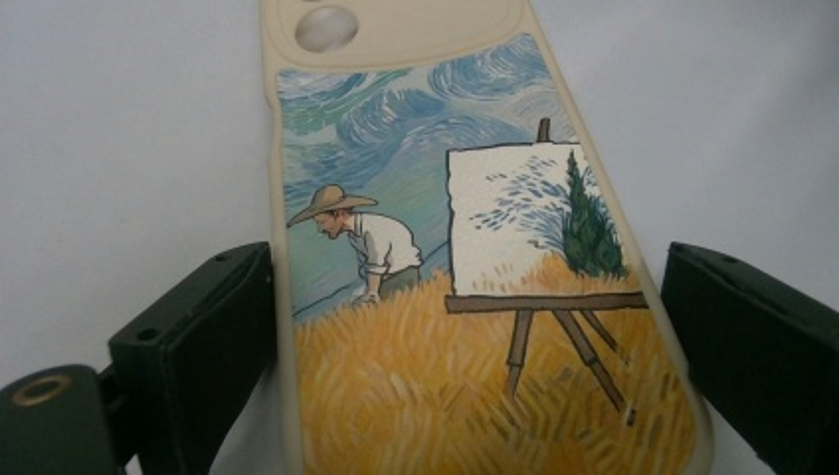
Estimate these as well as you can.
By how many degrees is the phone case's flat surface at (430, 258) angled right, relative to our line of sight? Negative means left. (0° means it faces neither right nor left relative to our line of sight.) -2
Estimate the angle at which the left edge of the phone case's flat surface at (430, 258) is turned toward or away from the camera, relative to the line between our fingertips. 3 degrees away
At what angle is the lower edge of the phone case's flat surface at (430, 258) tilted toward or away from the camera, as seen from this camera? 26 degrees toward
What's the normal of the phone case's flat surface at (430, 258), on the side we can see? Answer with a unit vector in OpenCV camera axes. x=-0.05, y=-0.48, z=-0.87
